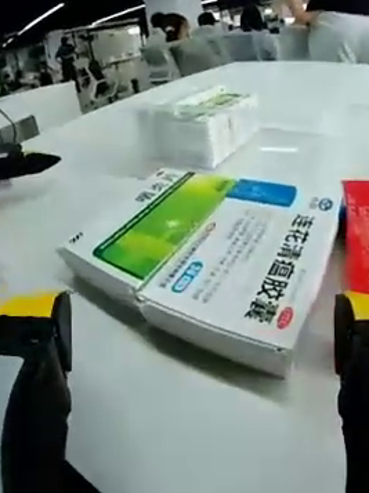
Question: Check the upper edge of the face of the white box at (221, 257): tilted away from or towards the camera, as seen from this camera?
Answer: away from the camera

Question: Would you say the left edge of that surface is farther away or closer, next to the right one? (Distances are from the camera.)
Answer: farther away

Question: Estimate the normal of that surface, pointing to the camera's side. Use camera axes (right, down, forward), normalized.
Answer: (-0.18, -0.73, -0.66)

